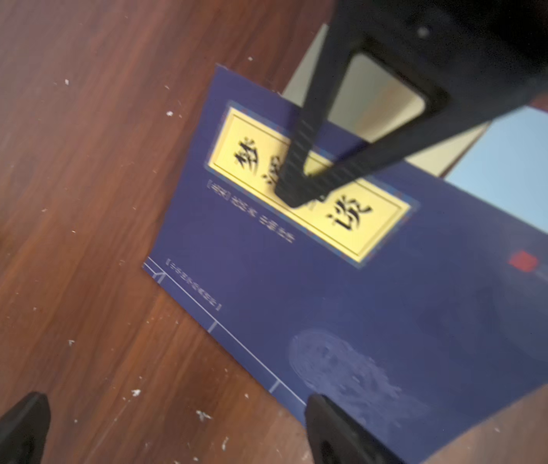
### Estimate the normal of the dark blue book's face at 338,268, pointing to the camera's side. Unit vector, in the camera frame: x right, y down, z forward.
x=-0.35, y=0.21, z=-0.91

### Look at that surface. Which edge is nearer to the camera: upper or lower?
Upper.

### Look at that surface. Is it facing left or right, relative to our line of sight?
Left.

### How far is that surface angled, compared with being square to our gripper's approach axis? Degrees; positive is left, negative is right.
40

